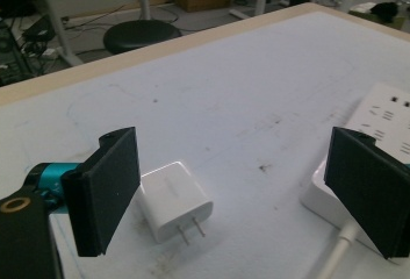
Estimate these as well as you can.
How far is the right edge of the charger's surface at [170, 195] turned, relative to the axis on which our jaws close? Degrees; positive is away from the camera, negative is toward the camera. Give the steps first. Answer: Normal (right, down, forward): x=0.03, y=-0.69, z=-0.72
Line between the fingertips: x=1.00, y=0.00, z=-0.02
Result: 3
